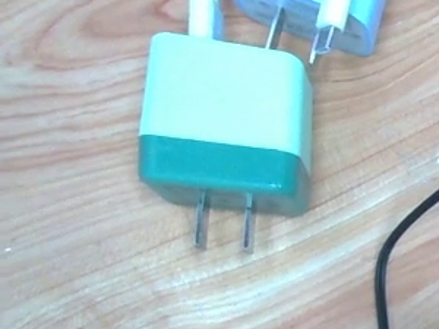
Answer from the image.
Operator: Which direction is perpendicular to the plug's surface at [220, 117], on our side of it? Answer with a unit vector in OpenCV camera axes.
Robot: (-0.24, -0.35, -0.91)
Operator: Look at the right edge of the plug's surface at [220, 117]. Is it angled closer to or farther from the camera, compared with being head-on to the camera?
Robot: Closer
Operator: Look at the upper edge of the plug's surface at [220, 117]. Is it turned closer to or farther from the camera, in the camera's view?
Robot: Farther
